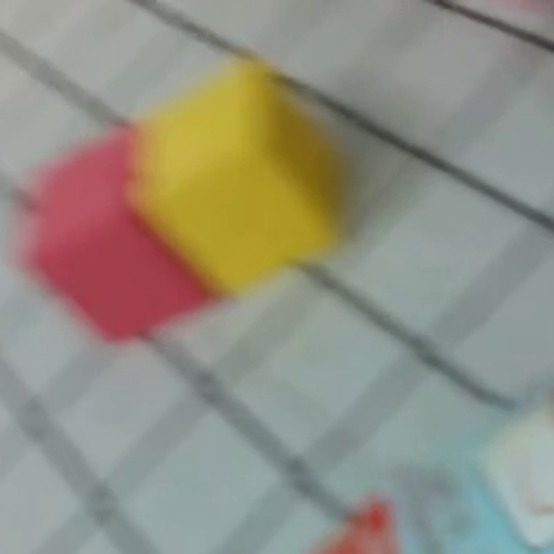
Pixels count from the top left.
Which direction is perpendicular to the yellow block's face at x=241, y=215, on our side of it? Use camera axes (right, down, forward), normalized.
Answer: x=0.02, y=0.68, z=-0.73
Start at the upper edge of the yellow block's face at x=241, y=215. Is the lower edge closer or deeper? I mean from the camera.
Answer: deeper
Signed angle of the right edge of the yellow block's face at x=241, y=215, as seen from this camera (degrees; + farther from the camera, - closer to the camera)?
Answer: 0
